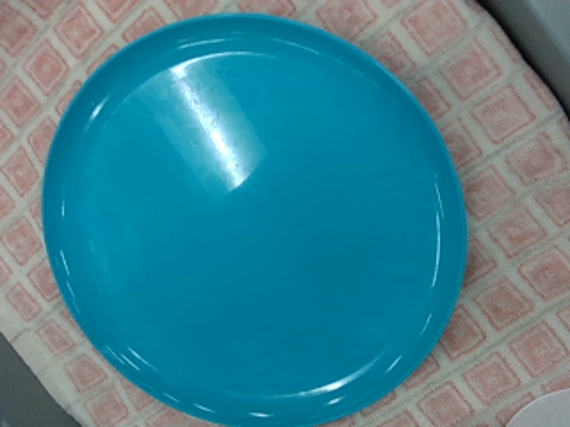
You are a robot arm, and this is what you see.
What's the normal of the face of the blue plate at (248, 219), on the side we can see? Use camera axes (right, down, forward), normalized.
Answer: (-0.19, 0.21, -0.96)
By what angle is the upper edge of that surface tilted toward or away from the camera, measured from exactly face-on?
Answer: toward by 13°
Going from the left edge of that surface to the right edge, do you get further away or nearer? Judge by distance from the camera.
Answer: nearer
